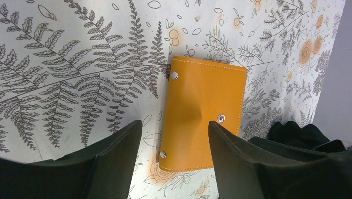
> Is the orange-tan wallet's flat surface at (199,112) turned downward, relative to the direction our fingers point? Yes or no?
no
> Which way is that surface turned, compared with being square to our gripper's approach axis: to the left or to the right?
to the right
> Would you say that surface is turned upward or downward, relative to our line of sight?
downward
